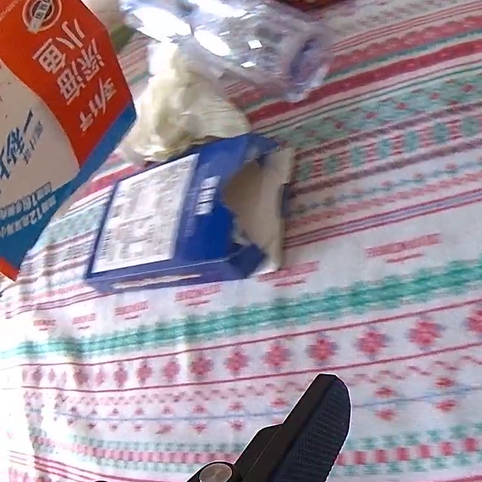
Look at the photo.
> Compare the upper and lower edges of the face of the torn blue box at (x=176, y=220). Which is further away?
Upper.
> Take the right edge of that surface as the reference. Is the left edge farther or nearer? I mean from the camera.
Farther.
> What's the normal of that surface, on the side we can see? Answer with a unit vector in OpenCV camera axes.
x=-0.59, y=-0.40, z=-0.71
